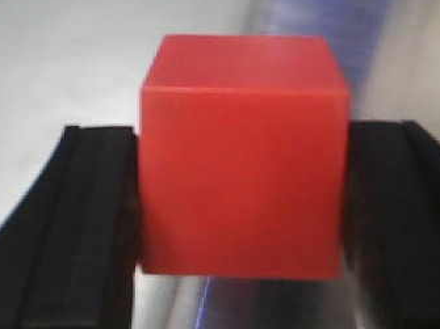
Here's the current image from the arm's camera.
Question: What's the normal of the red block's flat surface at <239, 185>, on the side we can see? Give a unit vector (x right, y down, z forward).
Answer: [-0.02, 0.45, -0.89]

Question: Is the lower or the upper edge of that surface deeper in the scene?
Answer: The lower edge

